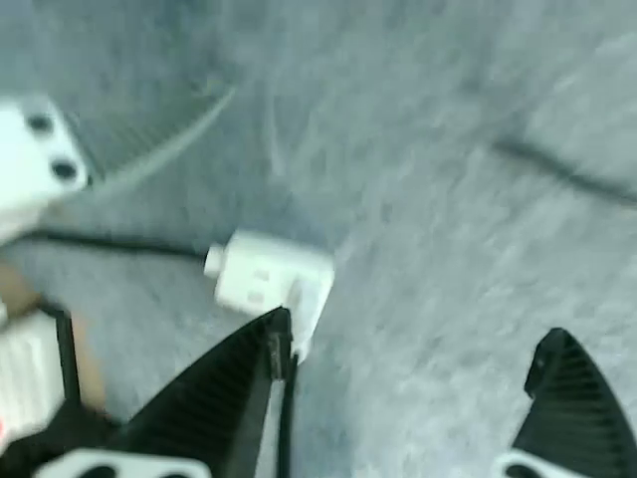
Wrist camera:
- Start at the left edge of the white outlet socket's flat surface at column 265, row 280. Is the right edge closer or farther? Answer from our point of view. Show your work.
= Normal (right, down, forward): [-0.08, 0.38, -0.92]
Result: closer
